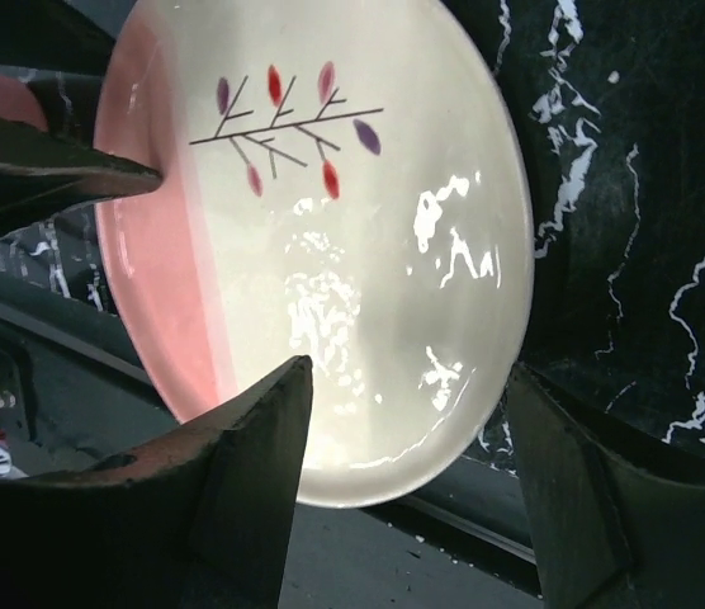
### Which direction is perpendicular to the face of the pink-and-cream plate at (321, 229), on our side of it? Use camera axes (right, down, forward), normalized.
[-0.58, 0.22, -0.78]

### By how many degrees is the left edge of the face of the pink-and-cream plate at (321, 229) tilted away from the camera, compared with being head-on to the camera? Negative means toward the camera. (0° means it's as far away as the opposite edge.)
39

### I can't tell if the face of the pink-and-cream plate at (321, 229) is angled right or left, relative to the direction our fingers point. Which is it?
Left

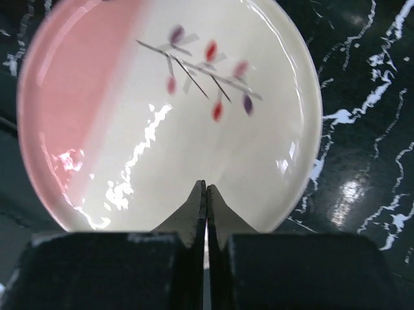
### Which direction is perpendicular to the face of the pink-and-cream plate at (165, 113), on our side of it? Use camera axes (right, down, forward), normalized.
[-0.11, 0.10, -0.99]

